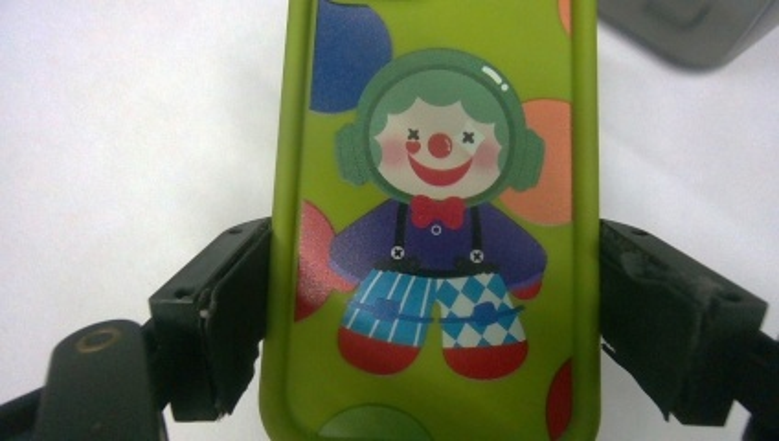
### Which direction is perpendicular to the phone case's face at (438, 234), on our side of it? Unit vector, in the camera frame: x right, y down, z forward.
(-0.02, -0.09, -1.00)

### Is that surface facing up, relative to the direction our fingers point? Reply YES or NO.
YES

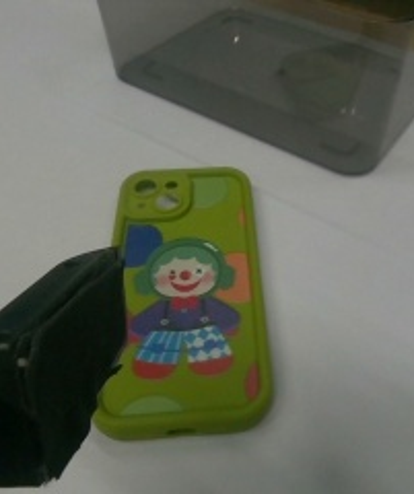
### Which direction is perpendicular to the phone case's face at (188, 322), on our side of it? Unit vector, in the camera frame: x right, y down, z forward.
(-0.07, -0.65, -0.76)

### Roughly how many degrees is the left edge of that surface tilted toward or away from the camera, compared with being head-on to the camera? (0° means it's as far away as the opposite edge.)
Away by 7°.

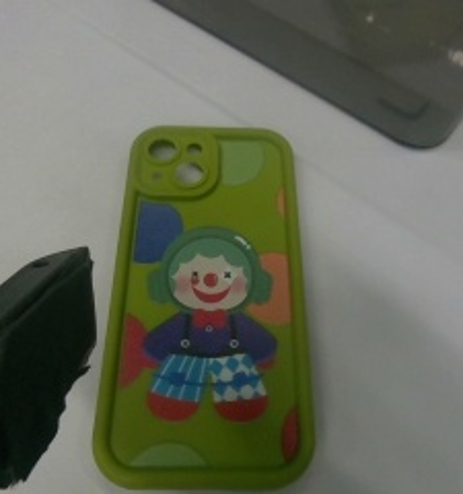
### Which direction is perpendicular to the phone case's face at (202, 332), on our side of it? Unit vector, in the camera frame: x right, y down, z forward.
(0.03, -0.46, -0.89)

